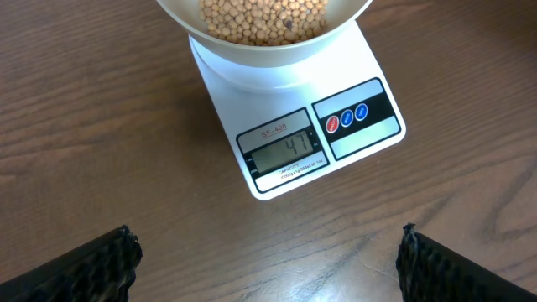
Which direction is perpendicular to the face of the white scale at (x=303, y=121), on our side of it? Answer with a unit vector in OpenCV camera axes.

x=0.04, y=-0.06, z=-1.00

